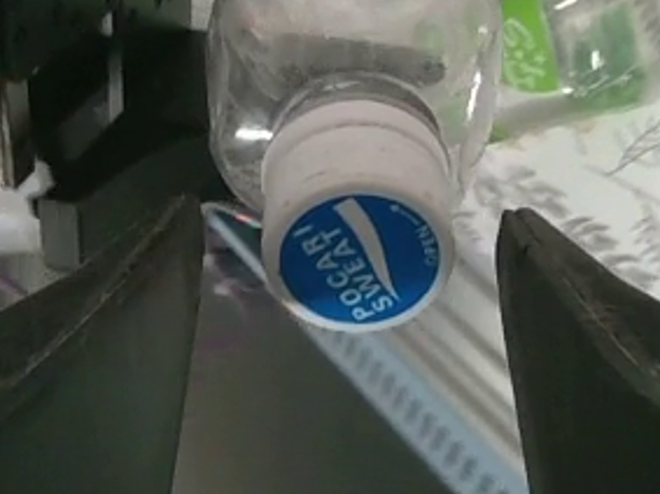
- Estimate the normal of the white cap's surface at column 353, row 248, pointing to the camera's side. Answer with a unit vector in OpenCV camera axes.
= x=-0.10, y=0.54, z=-0.84
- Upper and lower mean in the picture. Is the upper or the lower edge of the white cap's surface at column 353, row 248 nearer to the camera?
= Upper.
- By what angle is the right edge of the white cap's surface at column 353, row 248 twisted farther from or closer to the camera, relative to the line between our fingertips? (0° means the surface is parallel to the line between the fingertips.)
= 4 degrees closer.
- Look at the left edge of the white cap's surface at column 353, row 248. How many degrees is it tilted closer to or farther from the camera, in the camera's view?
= 5 degrees farther.
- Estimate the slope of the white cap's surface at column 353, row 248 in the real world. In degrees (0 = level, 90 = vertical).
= 45 degrees.
